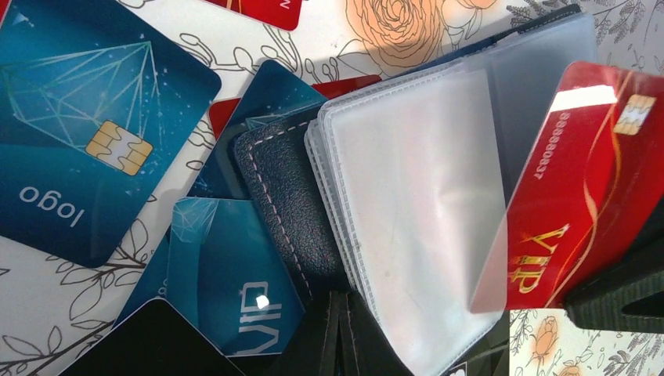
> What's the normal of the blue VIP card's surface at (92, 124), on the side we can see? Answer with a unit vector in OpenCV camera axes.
x=0.45, y=0.09, z=-0.89
